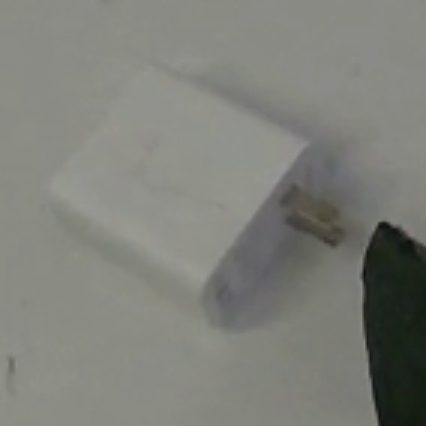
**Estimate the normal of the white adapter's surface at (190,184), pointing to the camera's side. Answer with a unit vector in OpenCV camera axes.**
(-0.16, -0.43, -0.89)

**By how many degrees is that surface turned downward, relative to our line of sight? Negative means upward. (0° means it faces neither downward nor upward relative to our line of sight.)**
-27

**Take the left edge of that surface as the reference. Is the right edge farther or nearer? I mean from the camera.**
Nearer

